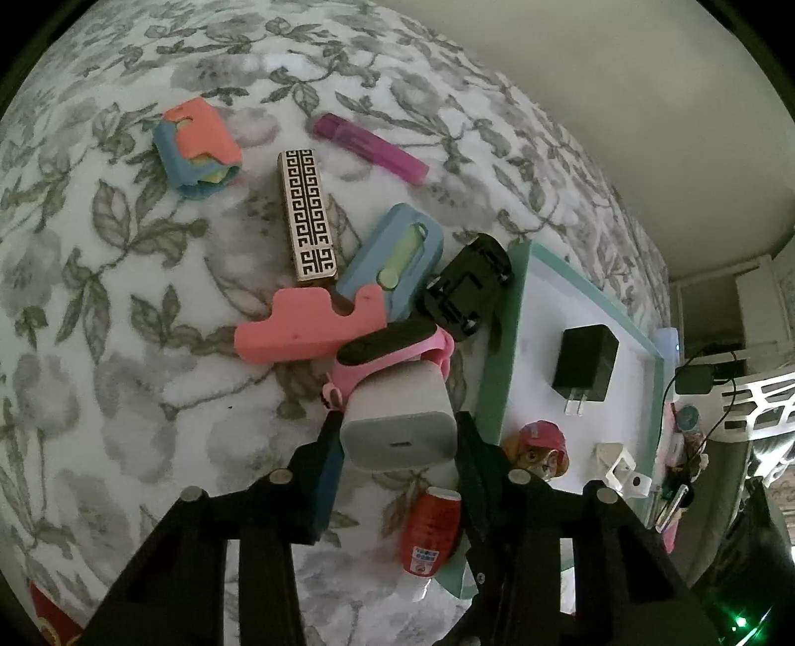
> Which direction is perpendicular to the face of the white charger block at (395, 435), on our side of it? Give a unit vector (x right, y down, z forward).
[0.01, 0.27, -0.96]
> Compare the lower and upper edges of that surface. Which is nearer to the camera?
Upper
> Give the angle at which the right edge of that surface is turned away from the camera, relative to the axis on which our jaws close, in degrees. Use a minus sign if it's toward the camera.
0
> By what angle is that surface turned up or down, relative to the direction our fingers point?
Down by 4°
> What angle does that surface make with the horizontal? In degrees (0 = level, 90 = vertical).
35°
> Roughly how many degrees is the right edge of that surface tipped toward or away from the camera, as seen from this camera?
0°
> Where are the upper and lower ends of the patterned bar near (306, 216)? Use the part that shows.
(294, 148) and (321, 283)
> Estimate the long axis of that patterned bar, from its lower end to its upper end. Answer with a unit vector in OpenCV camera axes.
[-0.26, -0.96, 0.08]
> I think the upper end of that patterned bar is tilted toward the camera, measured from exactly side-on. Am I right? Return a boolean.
False
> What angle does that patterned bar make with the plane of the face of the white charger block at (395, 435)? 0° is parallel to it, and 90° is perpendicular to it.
20°
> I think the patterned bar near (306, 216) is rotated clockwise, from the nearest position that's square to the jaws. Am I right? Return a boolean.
False
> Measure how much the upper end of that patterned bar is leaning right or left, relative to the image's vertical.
Left by 11°
